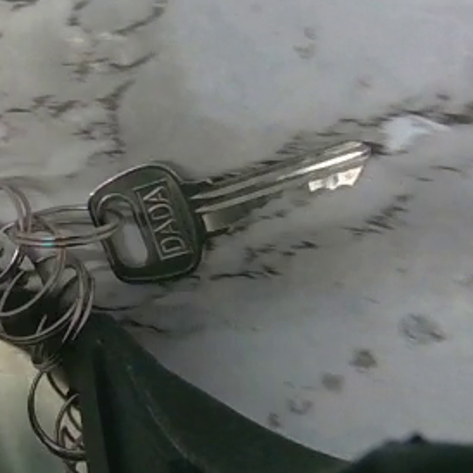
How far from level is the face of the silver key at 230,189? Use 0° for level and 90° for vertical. 5 degrees
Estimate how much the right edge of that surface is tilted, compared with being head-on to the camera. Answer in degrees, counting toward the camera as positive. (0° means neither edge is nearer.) 4
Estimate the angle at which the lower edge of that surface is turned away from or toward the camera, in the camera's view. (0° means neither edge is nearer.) 5 degrees away
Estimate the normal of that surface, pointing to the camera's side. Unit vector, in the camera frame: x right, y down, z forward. x=-0.06, y=0.16, z=-0.99
